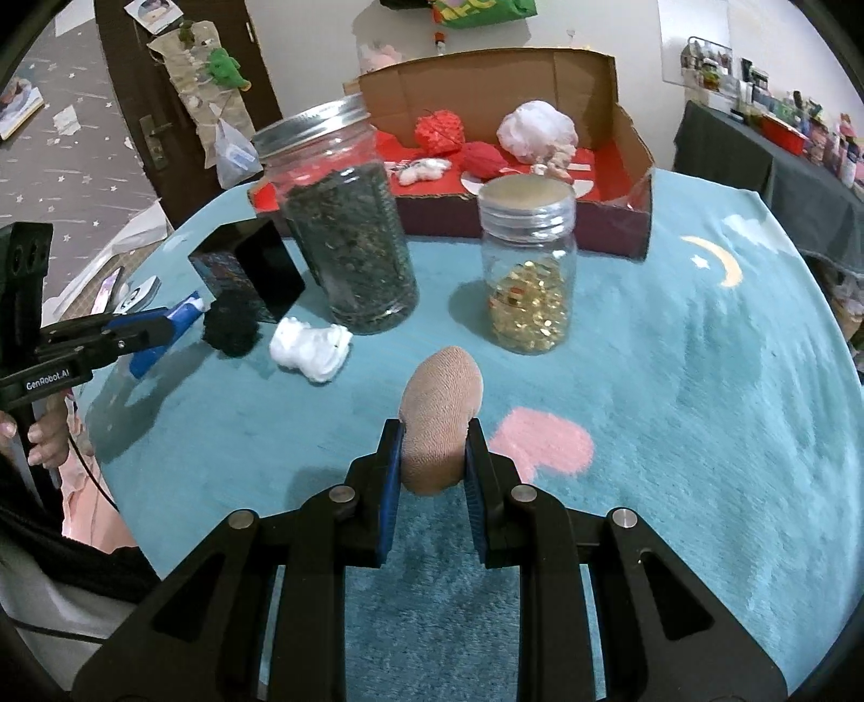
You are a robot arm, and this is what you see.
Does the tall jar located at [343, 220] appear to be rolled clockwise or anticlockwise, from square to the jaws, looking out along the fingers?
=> anticlockwise
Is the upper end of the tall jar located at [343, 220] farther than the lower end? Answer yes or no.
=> no
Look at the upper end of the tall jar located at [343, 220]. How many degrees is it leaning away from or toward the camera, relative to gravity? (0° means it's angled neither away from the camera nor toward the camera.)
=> 0°
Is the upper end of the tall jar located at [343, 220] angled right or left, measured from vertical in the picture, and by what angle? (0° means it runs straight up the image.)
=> left by 21°
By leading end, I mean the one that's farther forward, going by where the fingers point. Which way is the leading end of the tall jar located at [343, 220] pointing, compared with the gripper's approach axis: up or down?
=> down
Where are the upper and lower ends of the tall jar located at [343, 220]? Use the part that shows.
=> [303, 111] and [388, 329]
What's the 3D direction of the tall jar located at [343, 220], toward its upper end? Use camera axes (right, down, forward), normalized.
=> [-0.19, -0.64, -0.75]
